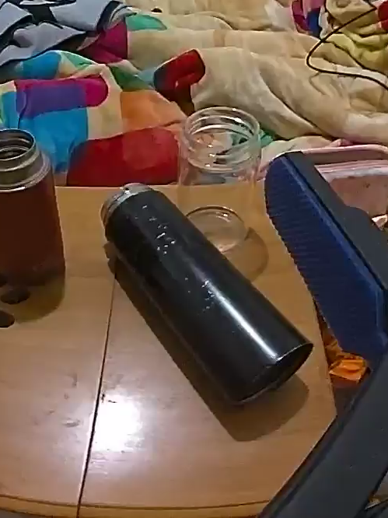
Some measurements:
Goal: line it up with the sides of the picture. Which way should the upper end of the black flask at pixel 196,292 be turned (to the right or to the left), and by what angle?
turn it to the right by 39°
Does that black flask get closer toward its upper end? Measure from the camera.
no
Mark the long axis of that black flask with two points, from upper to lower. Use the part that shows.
116,192 and 276,388
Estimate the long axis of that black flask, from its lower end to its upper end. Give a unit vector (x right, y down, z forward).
(-0.55, -0.65, 0.52)
